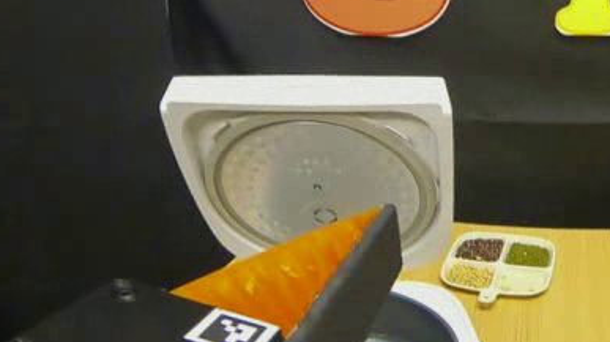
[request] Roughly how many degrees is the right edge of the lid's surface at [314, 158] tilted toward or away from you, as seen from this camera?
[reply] 7° toward me
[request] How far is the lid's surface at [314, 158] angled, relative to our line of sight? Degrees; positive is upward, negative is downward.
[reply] -42
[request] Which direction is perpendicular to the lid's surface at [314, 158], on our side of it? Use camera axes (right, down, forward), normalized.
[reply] [-0.10, 0.69, -0.71]
